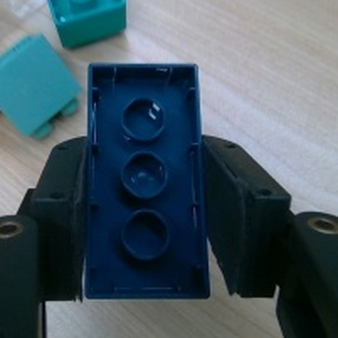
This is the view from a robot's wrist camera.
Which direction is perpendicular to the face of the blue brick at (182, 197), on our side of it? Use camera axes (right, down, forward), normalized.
(0.15, -0.19, -0.97)
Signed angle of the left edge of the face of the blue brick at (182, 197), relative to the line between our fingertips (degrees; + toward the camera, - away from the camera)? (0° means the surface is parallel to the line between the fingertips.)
-1
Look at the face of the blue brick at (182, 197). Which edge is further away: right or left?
Right.
